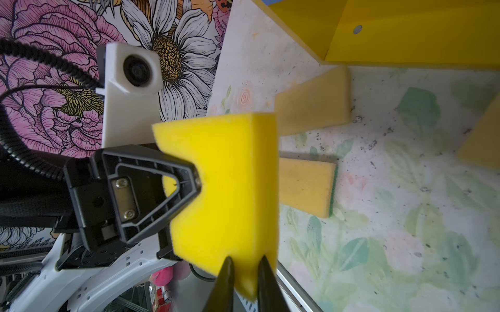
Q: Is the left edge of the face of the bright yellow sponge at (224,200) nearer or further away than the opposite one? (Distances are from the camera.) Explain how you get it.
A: Normal (right, down, forward): x=-0.55, y=0.14, z=-0.82
Result: Further away.
